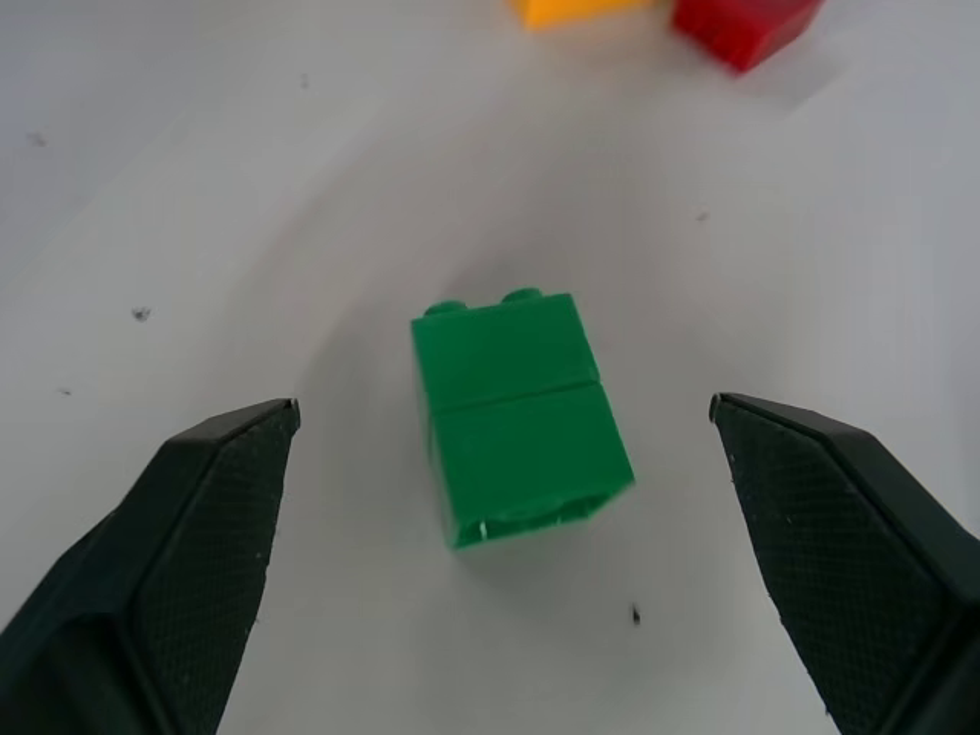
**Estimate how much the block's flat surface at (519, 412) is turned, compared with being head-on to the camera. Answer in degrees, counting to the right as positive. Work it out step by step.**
Normal (right, down, forward): x=0.06, y=-0.39, z=-0.92
Result: 6

